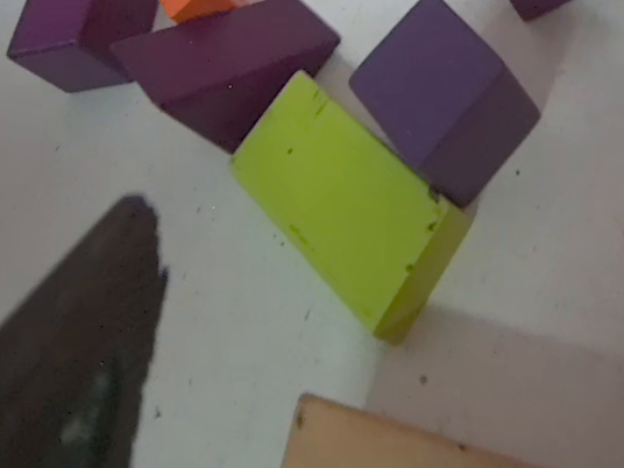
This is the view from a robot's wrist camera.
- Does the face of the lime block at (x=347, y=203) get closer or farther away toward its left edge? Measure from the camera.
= Farther away
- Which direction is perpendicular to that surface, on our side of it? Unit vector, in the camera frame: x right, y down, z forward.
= [-0.49, -0.24, -0.84]
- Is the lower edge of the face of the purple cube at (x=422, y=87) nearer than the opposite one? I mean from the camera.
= Yep
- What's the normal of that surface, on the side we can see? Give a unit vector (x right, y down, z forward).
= [-0.50, -0.20, -0.84]
